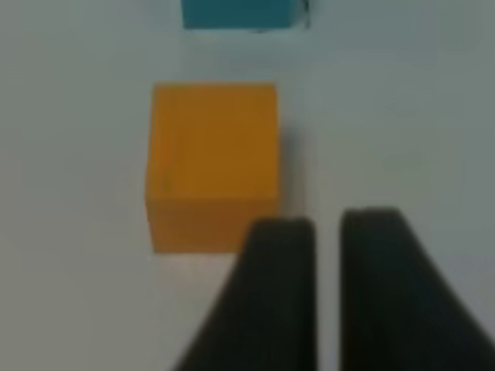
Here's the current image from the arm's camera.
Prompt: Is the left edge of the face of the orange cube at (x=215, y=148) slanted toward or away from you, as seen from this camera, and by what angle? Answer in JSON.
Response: {"direction": "away", "degrees": 6}

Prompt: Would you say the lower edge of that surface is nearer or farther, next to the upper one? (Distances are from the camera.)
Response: nearer

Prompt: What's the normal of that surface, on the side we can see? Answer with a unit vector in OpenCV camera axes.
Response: (-0.06, -0.44, -0.90)

